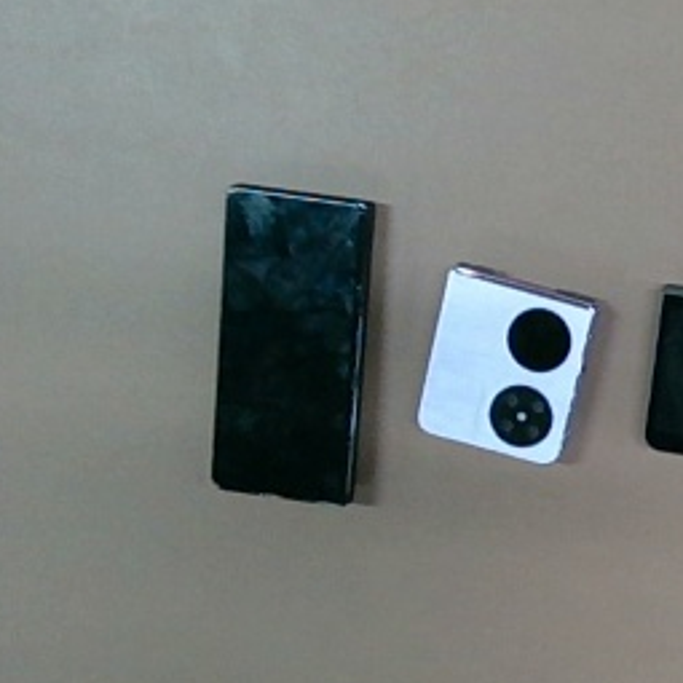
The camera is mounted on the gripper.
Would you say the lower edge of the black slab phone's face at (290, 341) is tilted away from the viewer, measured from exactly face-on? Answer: Yes
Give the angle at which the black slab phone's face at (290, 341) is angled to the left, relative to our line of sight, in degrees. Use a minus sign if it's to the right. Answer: 26
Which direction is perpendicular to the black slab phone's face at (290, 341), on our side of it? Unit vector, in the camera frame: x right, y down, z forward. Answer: (-0.41, 0.14, -0.90)
